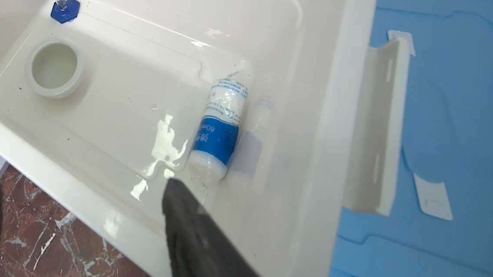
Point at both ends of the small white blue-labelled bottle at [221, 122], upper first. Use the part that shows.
[238, 66] and [203, 180]
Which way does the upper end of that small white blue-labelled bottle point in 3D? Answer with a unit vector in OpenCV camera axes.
[0.30, -0.89, 0.33]
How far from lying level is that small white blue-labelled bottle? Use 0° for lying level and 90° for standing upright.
0 degrees
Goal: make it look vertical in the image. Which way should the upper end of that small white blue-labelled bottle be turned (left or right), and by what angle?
Turn it 17 degrees left
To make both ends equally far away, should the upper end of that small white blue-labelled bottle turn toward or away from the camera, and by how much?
Turn it 21 degrees toward the camera
